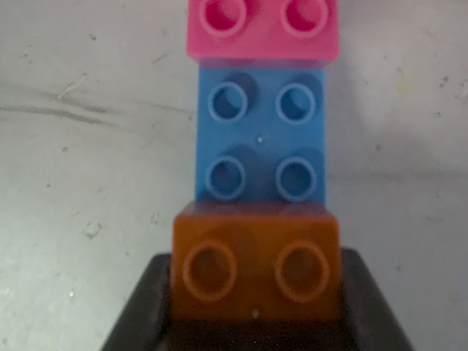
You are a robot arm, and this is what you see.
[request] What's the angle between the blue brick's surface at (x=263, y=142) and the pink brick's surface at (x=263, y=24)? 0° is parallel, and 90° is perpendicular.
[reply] 3°.
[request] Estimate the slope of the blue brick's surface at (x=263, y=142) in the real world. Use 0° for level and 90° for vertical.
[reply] 5°.
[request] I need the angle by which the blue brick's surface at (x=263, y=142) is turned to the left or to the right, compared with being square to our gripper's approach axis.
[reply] Left by 3°.
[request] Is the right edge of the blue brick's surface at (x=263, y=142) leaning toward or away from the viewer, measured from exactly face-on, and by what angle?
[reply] Toward by 1°.
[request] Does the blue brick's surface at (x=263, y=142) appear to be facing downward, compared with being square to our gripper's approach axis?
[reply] Nope.
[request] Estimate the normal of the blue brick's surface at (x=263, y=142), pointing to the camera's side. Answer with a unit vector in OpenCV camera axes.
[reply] x=-0.08, y=0.19, z=-0.98
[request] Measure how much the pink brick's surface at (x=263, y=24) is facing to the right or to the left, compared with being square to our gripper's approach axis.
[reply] Left by 4°.
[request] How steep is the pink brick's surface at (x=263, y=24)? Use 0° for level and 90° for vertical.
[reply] 4°.
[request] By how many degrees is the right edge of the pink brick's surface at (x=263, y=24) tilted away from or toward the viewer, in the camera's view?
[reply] Toward by 2°.
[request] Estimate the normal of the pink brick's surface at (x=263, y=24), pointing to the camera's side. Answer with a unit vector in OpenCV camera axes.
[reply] x=-0.09, y=0.14, z=-0.99
